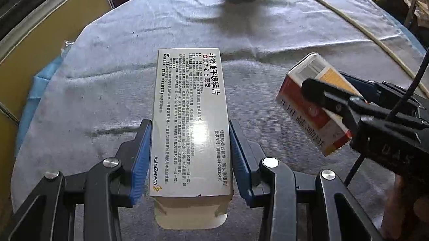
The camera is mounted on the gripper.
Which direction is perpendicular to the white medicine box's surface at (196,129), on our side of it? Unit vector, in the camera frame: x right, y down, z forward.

x=0.11, y=-0.38, z=-0.92

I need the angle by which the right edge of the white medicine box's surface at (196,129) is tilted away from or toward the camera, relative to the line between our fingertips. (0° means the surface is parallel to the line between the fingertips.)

Toward the camera by 1 degree.

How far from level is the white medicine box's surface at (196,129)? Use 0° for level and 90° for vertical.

14 degrees.

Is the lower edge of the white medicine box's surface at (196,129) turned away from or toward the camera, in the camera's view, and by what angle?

Toward the camera by 19 degrees.

